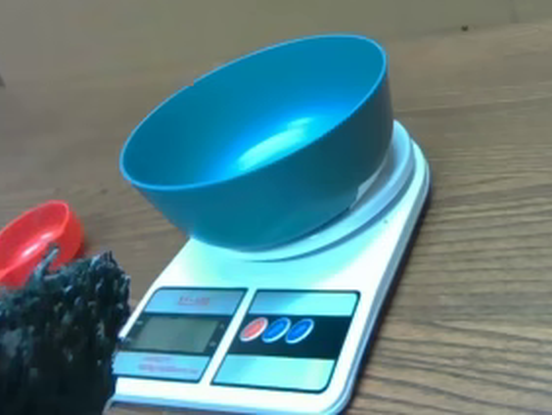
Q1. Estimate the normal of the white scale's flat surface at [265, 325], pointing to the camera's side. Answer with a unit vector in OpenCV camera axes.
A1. x=-0.43, y=-0.69, z=-0.59

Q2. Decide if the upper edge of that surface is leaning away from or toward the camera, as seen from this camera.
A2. Away.

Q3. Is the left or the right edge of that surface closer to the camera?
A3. Right.

